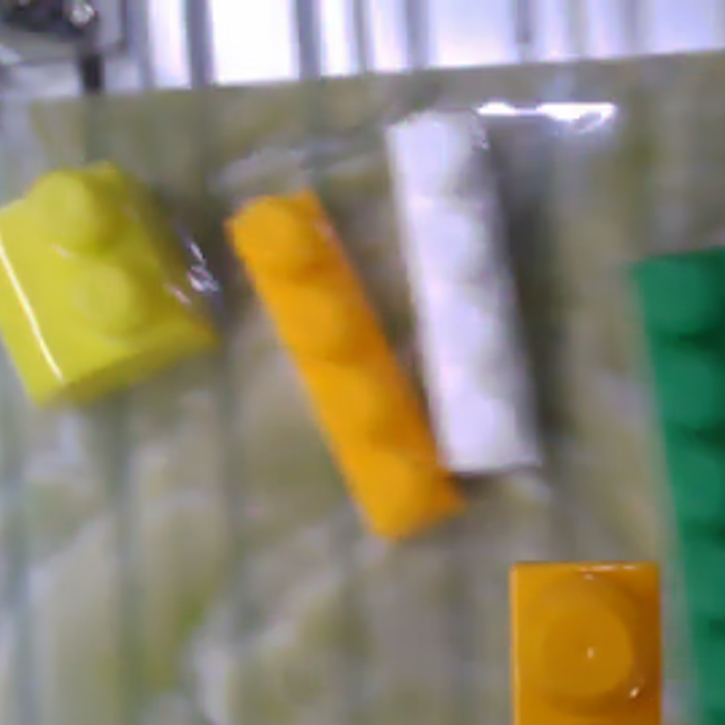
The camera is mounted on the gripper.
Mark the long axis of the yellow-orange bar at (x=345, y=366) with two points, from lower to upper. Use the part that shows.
(x=422, y=527) and (x=264, y=197)
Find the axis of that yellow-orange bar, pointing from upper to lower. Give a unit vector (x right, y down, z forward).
(0.42, 0.90, -0.11)
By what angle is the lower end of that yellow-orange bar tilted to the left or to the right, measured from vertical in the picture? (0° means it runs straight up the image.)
Right by 26 degrees
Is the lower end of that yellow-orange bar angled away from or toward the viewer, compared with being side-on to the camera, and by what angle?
Toward by 7 degrees
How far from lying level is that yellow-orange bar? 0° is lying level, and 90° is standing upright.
2 degrees
